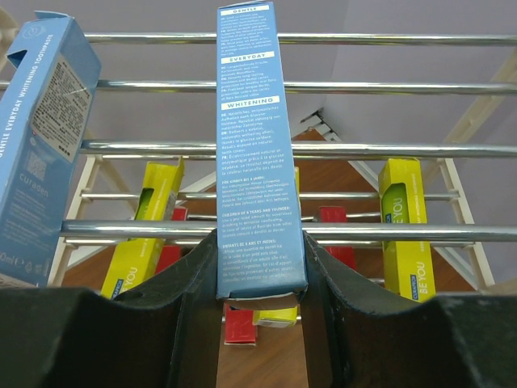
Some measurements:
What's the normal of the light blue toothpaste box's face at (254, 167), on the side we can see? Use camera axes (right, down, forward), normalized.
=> (-0.13, -0.41, -0.90)
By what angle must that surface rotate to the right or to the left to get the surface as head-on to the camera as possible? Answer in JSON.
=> {"turn": "right", "degrees": 9}
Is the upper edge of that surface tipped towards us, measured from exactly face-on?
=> no
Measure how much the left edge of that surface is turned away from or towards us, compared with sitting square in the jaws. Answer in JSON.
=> {"direction": "away", "degrees": 6}
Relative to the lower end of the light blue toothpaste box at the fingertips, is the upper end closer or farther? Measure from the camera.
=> farther
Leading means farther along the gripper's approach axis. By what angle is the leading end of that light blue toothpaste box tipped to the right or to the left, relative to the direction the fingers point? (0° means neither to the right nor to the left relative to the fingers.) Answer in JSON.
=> {"direction": "left", "degrees": 4}
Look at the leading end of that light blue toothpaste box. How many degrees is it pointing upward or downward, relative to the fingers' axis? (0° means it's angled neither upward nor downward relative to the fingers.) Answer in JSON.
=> {"direction": "up", "degrees": 16}
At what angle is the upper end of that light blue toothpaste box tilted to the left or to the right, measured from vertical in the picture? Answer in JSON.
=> {"direction": "left", "degrees": 4}
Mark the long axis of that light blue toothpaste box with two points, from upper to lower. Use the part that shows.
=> (244, 2) and (264, 309)
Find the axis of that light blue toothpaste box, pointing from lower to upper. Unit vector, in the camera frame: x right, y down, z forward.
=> (-0.06, -0.90, 0.42)
